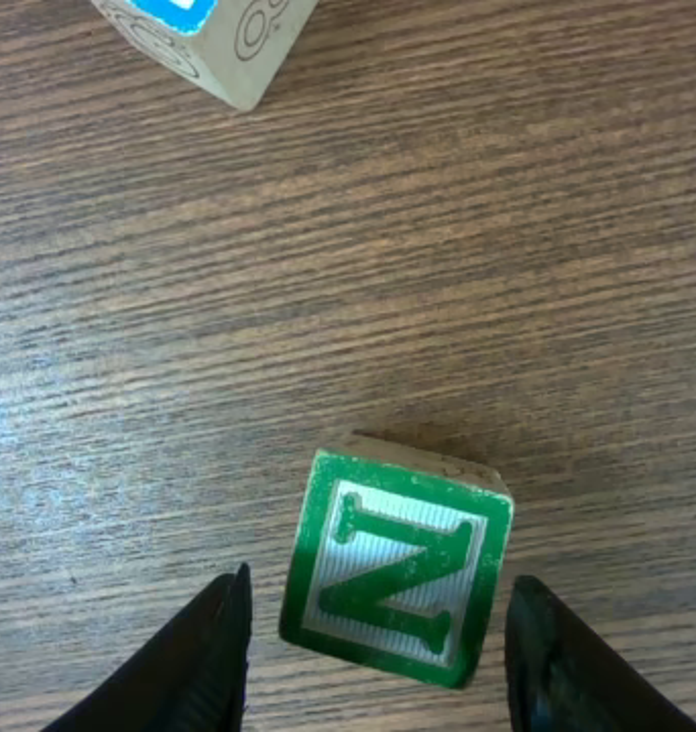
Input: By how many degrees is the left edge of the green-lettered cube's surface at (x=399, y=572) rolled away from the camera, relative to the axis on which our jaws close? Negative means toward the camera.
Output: 5
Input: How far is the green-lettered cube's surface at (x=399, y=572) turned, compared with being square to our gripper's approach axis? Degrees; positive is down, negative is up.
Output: -25
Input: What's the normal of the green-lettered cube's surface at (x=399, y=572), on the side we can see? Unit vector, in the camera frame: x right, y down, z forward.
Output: (-0.14, -0.01, -0.99)
